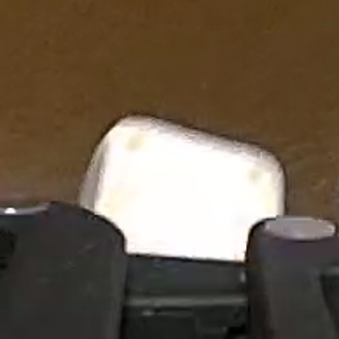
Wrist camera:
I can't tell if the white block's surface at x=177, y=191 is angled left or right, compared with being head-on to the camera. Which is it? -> right
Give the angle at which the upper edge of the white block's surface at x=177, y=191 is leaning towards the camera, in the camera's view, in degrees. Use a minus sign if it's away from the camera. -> -45
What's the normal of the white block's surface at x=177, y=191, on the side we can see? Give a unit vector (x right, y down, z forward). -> x=0.31, y=-0.68, z=-0.66
